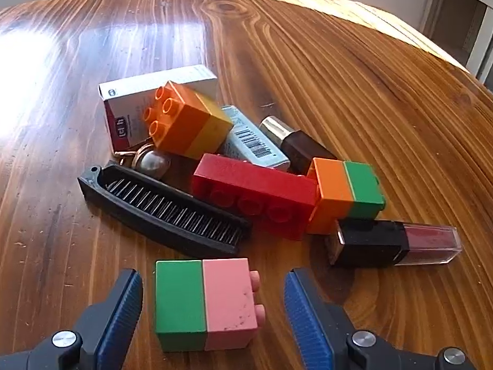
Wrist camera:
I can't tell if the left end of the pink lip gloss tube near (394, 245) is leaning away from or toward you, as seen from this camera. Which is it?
toward me
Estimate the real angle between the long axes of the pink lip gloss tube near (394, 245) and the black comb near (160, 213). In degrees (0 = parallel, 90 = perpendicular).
25°
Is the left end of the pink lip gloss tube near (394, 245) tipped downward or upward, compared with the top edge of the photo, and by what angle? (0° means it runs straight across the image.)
1° upward
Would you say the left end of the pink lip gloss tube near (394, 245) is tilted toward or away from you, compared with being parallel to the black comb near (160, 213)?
toward me
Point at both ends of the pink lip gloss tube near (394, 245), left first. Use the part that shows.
(325, 243) and (461, 245)
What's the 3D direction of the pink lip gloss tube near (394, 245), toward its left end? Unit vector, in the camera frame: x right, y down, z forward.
(-0.99, -0.07, -0.11)
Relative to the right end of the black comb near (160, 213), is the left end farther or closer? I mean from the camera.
farther
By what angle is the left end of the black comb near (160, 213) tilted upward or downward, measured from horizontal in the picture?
26° upward
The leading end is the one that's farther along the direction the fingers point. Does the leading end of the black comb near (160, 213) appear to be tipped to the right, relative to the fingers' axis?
nope
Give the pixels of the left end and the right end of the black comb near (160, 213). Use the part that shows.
(80, 173) and (241, 251)
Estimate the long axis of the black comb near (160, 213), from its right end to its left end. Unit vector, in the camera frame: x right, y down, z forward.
(-0.91, -0.37, 0.19)
